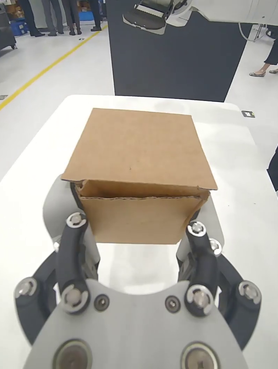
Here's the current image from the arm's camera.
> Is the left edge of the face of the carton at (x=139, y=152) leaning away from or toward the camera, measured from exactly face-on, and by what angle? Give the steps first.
Normal (right, down, forward): (0.07, -0.63, -0.78)
Result: 6 degrees toward the camera.
